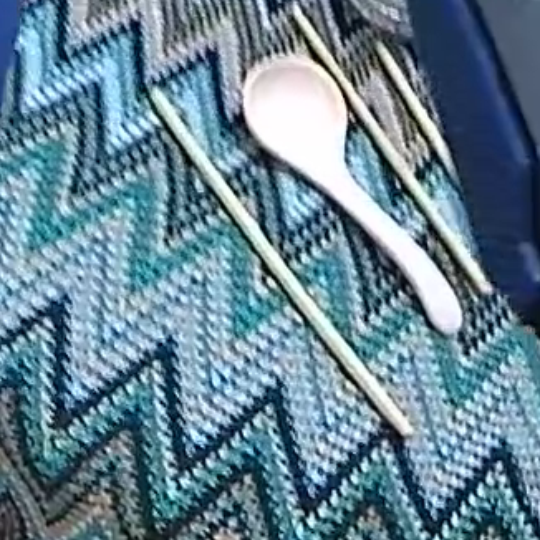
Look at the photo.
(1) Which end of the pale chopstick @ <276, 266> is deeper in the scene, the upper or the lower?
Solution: Upper
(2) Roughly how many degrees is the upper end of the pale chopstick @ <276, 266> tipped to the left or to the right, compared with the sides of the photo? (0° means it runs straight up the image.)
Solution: Left by 37°
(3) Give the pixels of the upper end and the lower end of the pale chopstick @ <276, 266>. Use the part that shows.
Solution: <149, 87> and <411, 436>
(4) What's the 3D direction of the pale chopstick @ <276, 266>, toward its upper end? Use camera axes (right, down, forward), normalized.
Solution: (-0.53, -0.77, 0.36)
